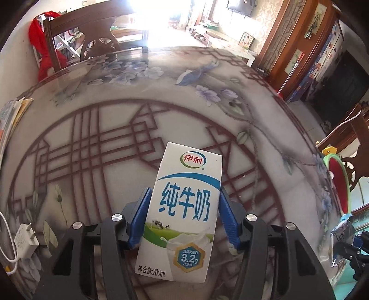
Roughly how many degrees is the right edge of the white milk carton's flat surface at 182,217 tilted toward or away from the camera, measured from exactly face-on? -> away from the camera by 7°
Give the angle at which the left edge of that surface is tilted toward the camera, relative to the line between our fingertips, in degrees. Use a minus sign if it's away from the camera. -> 7
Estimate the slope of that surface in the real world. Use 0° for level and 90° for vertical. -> 4°
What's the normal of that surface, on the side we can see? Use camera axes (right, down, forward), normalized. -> x=0.13, y=-0.55, z=-0.82
